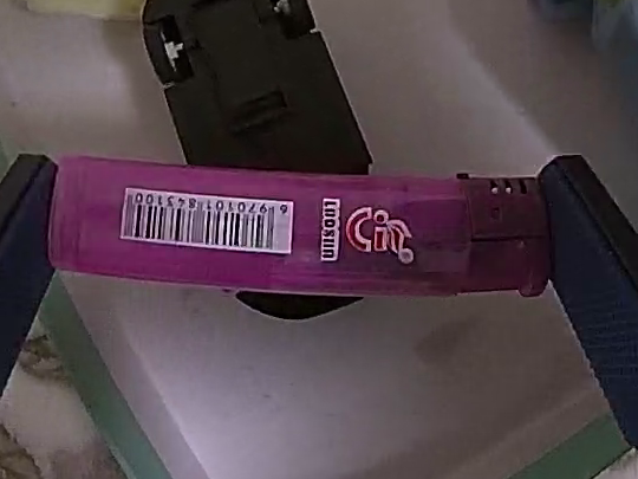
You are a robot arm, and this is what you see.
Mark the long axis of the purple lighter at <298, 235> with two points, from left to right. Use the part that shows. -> <49, 216> and <548, 232>
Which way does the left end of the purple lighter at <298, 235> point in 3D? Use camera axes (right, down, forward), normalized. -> [-1.00, -0.03, -0.04]
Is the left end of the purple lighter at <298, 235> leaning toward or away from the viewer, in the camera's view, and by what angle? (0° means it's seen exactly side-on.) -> toward by 1 degree
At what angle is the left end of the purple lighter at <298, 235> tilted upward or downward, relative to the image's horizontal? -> up by 2 degrees
